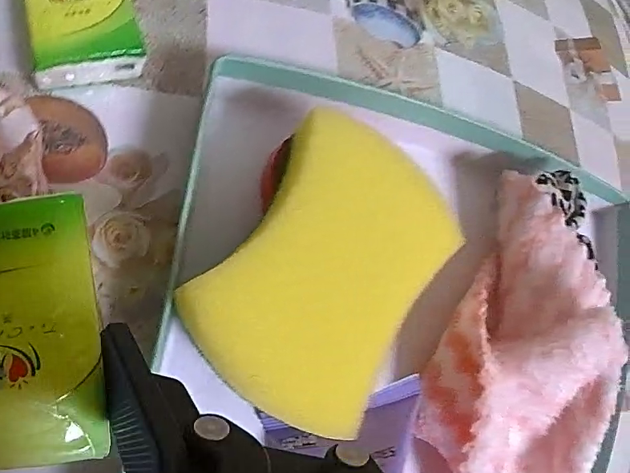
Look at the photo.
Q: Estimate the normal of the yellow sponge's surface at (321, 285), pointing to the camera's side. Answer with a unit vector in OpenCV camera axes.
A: (0.32, 0.03, -0.95)
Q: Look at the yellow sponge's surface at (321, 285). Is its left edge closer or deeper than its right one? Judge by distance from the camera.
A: Closer
